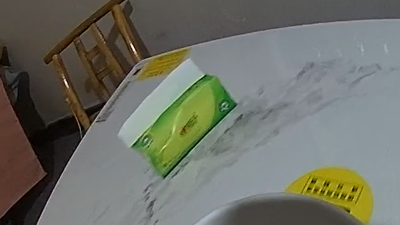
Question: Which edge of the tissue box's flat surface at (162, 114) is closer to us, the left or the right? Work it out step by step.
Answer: Normal (right, down, forward): x=-0.25, y=-0.30, z=-0.92
Result: Right

